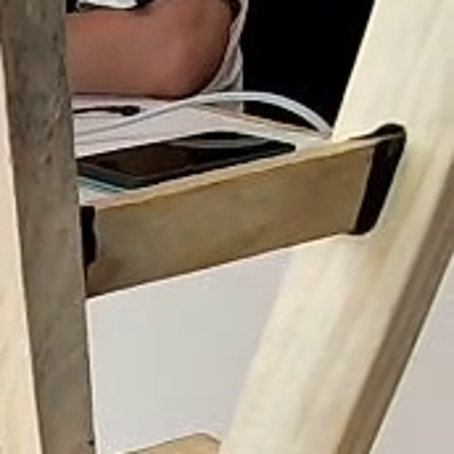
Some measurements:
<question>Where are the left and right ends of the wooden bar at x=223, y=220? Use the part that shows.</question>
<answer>x=81, y=258 and x=388, y=177</answer>
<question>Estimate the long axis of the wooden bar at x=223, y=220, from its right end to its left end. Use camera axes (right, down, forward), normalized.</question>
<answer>(-0.67, 0.15, -0.73)</answer>
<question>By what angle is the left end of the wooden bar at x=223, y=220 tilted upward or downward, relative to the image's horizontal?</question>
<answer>downward by 15 degrees</answer>
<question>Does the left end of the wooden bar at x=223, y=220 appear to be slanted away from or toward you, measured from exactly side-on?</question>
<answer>toward me</answer>
